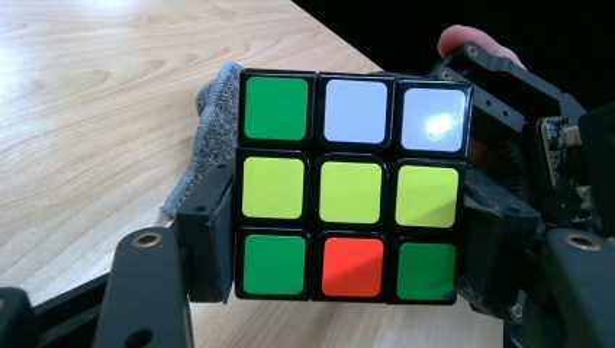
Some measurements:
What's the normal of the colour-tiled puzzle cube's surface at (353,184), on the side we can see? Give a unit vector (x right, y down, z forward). (-0.07, 0.11, -0.99)
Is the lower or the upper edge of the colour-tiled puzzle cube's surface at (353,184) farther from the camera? The lower edge
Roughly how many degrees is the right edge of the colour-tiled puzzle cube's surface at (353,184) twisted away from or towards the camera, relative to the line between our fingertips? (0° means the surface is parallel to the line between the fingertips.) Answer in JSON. {"direction": "towards", "degrees": 4}
